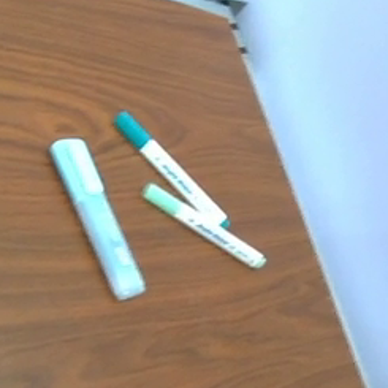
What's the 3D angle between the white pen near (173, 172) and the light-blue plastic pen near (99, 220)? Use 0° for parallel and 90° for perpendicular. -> 31 degrees
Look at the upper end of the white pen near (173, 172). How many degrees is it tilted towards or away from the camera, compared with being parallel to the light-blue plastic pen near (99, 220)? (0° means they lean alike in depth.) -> 22 degrees towards the camera
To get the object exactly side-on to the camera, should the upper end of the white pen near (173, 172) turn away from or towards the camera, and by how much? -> Turn it 7 degrees away from the camera
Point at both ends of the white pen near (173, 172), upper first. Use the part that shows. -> (117, 115) and (227, 227)
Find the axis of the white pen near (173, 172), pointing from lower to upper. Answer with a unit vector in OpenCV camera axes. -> x=-0.70, y=-0.69, z=-0.16
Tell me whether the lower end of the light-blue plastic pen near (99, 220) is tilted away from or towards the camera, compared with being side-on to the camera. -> Towards the camera
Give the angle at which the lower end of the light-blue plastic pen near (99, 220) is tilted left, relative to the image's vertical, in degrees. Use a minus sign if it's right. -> -23
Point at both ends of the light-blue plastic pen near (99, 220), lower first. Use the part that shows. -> (131, 297) and (64, 138)
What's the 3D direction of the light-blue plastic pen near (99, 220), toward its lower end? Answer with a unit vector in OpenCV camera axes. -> x=0.40, y=0.89, z=-0.23
